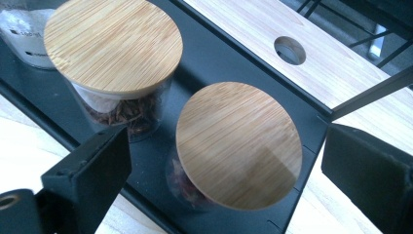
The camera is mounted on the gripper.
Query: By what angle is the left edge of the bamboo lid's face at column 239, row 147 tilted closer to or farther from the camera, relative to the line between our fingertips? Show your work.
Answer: Normal (right, down, forward): x=0.26, y=-0.40, z=-0.88
Line between the fingertips: x=1.00, y=0.01, z=0.01
Result: 14 deg closer.
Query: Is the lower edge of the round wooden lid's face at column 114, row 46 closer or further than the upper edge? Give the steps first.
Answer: Normal (right, down, forward): x=0.27, y=-0.41, z=-0.87
Result: Closer.
